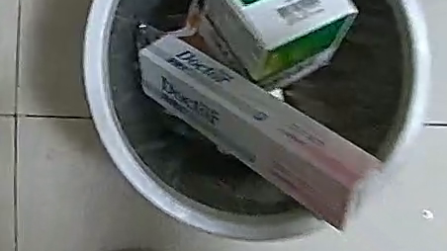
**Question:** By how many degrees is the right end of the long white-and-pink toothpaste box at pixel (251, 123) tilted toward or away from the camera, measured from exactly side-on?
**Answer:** 30° toward

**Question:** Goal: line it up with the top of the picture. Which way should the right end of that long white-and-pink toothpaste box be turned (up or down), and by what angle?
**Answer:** turn it 35° up

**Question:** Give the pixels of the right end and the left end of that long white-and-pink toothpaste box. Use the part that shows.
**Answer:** (360, 201) and (142, 46)

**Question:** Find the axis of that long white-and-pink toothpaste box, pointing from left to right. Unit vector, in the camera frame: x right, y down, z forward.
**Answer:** [0.69, 0.51, -0.51]

